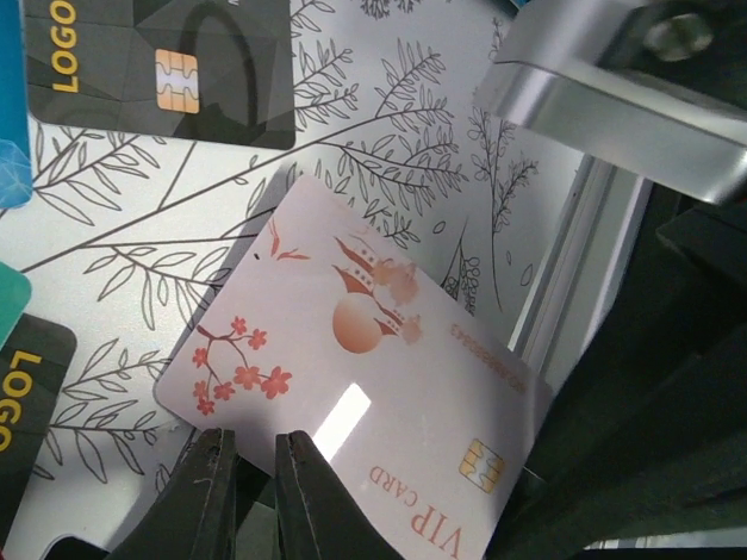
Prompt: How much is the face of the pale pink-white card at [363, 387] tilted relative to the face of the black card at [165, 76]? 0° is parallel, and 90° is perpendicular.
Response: 14 degrees.

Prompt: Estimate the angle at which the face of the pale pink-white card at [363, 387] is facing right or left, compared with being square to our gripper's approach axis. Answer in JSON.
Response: {"direction": "right", "degrees": 25}

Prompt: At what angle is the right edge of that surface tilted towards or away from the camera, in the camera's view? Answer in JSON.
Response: {"direction": "away", "degrees": 33}

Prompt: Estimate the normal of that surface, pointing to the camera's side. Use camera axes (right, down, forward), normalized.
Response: x=0.56, y=-0.10, z=-0.82

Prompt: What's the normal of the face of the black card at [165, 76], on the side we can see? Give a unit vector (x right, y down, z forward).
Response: x=0.73, y=-0.01, z=-0.68

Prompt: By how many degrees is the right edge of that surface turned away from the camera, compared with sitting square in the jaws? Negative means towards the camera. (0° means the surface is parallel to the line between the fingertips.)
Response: 34

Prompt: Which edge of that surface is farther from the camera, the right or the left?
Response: The right edge.

